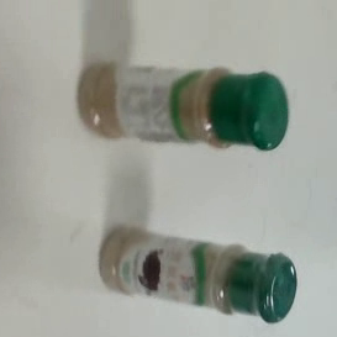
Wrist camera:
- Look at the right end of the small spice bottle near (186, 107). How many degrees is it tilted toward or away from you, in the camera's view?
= Toward me by 35°
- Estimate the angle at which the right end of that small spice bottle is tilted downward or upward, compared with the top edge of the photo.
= Downward by 4°
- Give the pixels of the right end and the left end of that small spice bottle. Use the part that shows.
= (288, 115) and (78, 99)
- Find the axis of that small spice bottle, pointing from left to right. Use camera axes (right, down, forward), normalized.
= (0.81, 0.07, -0.58)
